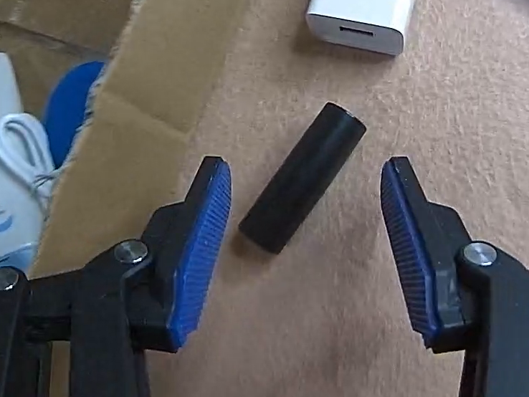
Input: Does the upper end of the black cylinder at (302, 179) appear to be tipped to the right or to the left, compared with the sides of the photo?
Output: to the right
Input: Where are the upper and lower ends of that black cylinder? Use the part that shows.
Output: (348, 111) and (254, 246)
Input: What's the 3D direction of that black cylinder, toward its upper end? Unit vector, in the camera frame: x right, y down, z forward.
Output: x=0.57, y=-0.82, z=-0.10
